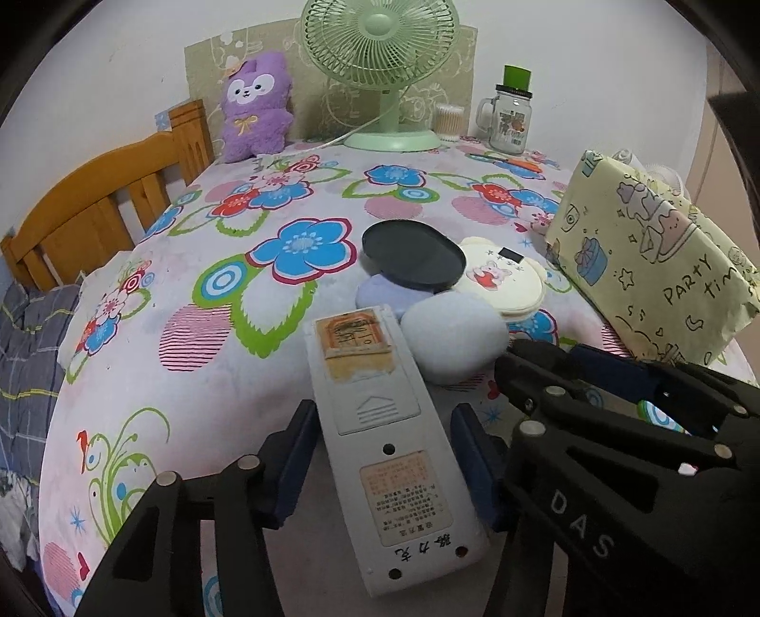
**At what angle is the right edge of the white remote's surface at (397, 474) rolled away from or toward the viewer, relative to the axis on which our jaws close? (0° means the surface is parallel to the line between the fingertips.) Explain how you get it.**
Normal (right, down, forward): (-0.01, -0.69, -0.73)
Line between the fingertips: (1.00, 0.01, 0.00)
Result: 1 deg toward

